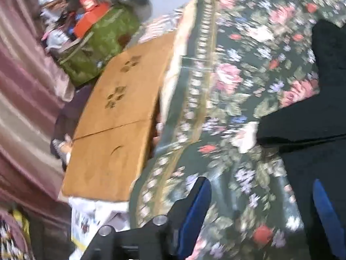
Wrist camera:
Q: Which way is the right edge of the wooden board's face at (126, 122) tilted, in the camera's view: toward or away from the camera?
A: Toward.
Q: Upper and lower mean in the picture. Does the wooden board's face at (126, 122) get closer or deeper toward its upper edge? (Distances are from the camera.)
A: Deeper.
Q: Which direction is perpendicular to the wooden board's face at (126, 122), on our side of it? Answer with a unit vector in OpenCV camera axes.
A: (-0.52, -0.49, -0.69)
